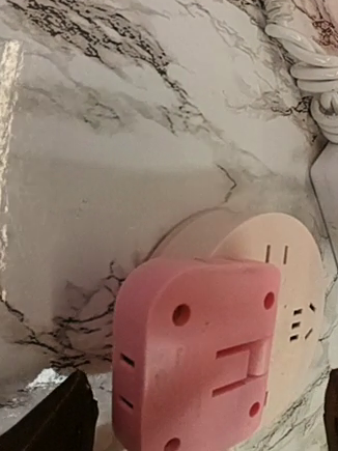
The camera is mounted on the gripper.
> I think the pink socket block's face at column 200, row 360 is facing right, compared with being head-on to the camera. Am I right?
Yes
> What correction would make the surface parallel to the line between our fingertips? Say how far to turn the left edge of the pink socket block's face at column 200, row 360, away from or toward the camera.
Turn it 44 degrees away from the camera
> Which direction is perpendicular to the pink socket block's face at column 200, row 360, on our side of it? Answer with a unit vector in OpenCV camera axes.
x=0.60, y=0.07, z=-0.80
